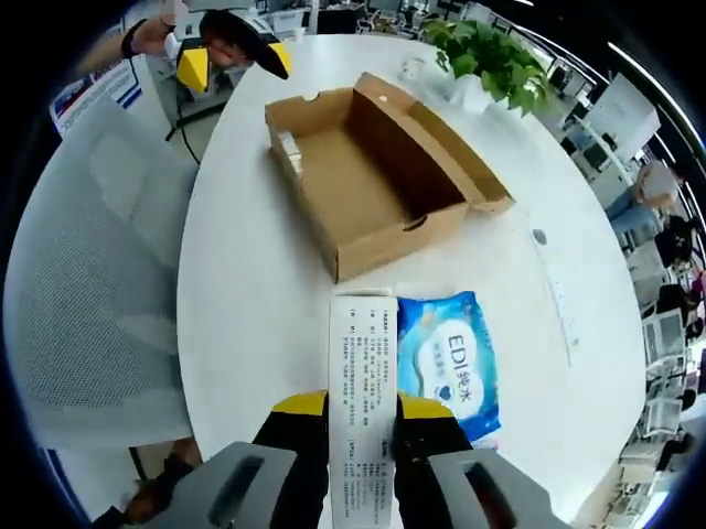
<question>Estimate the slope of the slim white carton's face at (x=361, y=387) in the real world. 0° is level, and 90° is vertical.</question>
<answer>2 degrees</answer>
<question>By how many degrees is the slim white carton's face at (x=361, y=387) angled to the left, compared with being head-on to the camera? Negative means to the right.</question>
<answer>-4</answer>
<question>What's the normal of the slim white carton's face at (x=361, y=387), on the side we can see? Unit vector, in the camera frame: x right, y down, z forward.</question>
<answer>[0.04, -0.39, -0.92]</answer>
